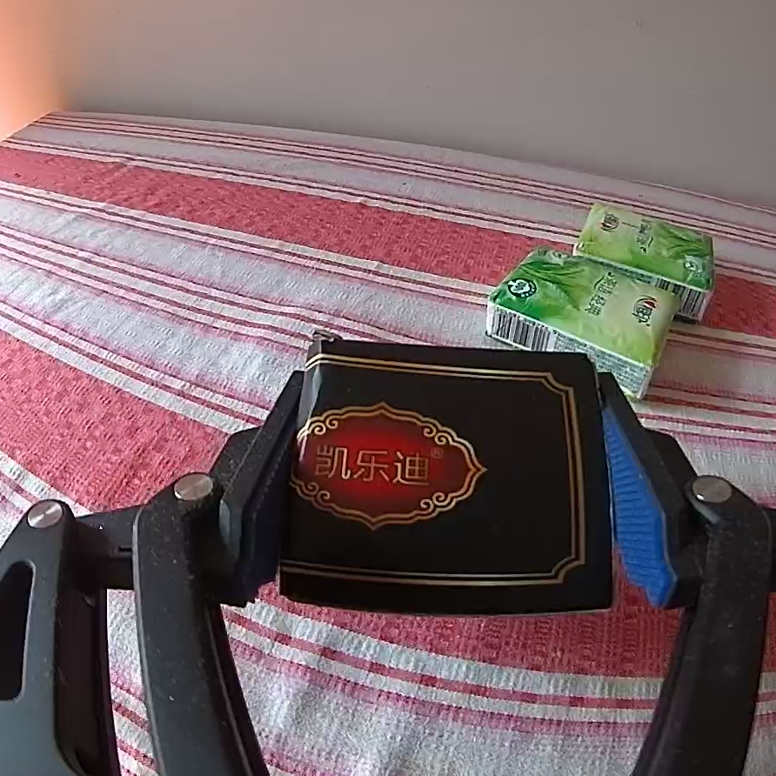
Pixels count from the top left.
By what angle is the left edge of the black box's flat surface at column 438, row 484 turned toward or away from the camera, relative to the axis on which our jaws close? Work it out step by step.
Normal (right, down, forward): [-0.01, -0.48, -0.88]
Line between the fingertips: [1.00, 0.02, -0.09]
Result: Toward by 4°
